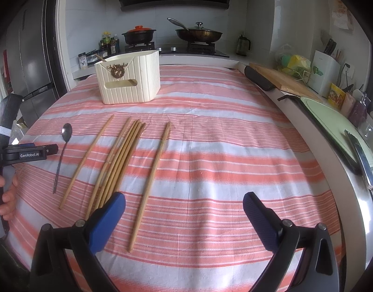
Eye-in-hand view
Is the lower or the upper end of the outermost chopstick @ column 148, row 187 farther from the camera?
upper
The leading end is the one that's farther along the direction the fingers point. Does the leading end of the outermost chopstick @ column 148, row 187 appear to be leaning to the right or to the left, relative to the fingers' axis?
right
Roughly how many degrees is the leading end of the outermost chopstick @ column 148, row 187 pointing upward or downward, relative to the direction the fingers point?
31 degrees up
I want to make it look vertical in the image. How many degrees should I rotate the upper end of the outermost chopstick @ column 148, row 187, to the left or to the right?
turn it 17 degrees left
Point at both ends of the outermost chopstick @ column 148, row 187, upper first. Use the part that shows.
column 170, row 122 and column 130, row 252
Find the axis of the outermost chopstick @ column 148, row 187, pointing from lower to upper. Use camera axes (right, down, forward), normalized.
x=0.12, y=-0.69, z=0.71
